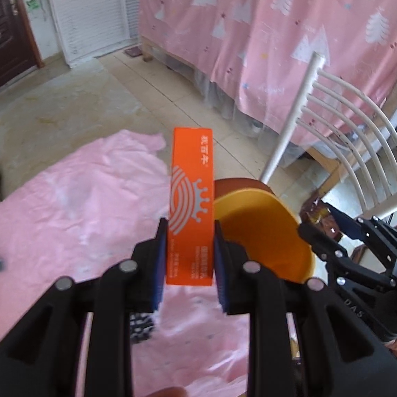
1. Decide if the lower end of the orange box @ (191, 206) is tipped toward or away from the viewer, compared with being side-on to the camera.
toward
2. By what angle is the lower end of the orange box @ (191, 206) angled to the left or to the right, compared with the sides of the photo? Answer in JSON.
{"direction": "left", "degrees": 2}
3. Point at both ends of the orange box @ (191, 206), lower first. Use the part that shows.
(189, 285) and (193, 127)
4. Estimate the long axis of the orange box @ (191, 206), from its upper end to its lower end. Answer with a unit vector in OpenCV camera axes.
(-0.02, 0.96, -0.26)
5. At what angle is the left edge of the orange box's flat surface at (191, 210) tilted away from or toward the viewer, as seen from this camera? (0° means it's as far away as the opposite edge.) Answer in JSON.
{"direction": "toward", "degrees": 4}
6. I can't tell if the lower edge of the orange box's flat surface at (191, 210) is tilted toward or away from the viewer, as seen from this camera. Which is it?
toward
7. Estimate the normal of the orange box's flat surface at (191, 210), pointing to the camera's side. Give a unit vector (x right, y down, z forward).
(0.10, -0.26, -0.96)
